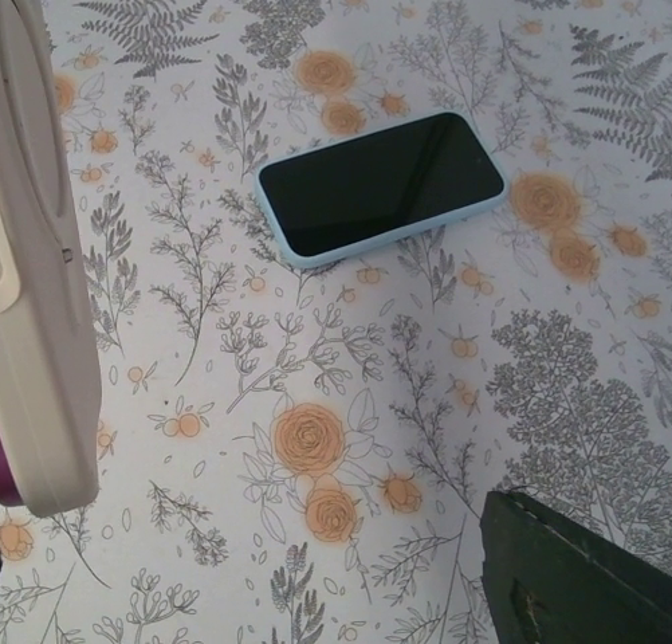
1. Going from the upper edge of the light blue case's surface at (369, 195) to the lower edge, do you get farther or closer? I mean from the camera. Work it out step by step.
Normal (right, down, forward): x=0.17, y=-0.37, z=-0.91
Result: closer
